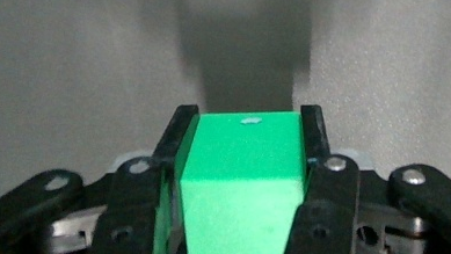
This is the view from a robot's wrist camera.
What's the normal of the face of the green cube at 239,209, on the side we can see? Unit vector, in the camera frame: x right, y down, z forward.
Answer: x=-0.12, y=0.49, z=-0.86
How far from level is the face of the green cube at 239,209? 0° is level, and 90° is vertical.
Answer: 3 degrees
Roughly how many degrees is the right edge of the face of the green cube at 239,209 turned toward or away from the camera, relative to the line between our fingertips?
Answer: Toward by 1 degree
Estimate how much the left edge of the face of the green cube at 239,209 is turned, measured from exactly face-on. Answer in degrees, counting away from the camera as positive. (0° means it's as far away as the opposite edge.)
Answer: 7
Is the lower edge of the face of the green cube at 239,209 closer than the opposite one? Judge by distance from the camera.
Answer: No
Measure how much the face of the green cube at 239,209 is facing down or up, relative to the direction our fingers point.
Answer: Down by 7 degrees
